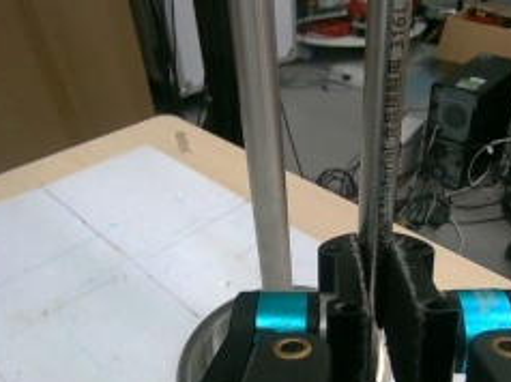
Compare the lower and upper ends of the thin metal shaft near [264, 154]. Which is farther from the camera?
Lower.

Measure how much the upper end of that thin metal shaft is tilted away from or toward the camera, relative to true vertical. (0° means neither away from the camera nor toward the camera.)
Away by 1 deg.

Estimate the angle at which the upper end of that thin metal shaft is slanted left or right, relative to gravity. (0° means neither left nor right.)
Left by 1 deg.

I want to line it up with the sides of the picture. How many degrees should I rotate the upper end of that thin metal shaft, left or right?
Turn it right by 6 deg.

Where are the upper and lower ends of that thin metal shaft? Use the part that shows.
[248, 0] and [279, 289]

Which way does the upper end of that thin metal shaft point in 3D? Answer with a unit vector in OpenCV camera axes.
(-0.10, -0.85, -0.52)

